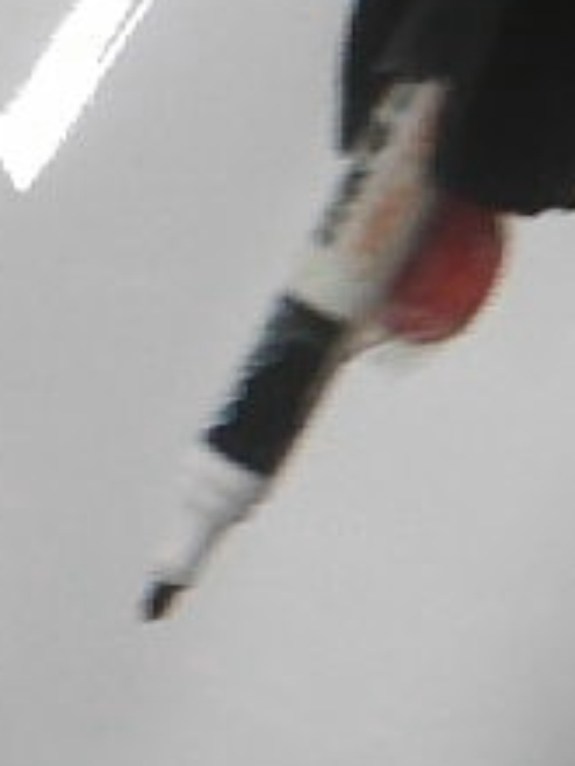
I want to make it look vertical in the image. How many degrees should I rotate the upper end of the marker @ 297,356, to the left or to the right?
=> turn it 28 deg to the left
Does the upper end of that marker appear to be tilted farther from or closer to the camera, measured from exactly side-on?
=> closer to the camera
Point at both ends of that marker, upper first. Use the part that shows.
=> 442,86 and 153,620
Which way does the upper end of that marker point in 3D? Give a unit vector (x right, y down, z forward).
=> x=0.47, y=-0.86, z=-0.21
